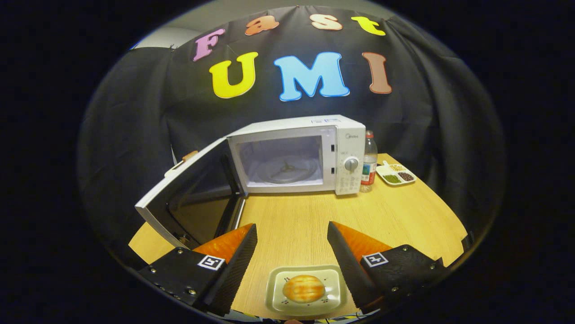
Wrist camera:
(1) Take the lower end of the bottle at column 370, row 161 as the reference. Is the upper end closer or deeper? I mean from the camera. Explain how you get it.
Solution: Ends: upper column 371, row 130; lower column 365, row 192
Axis, lower to upper (right, down, forward): [-0.09, -0.96, -0.27]
Result: closer
